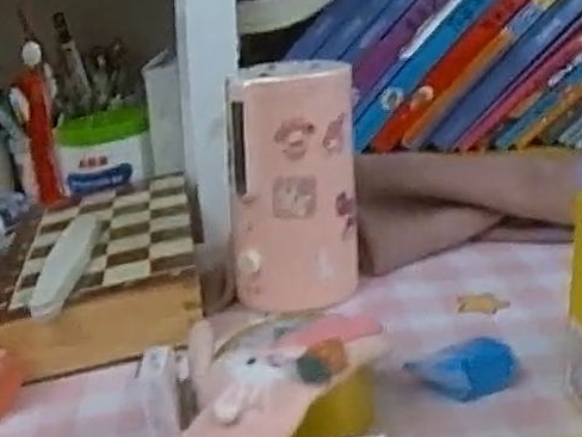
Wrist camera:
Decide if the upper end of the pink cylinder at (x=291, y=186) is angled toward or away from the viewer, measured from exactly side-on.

toward

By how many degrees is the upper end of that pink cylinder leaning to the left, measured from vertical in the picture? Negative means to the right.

2

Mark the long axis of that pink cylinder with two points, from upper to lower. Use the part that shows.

(x=288, y=62) and (x=297, y=311)

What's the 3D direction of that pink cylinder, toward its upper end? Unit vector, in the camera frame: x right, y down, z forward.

x=-0.06, y=-0.95, z=-0.30

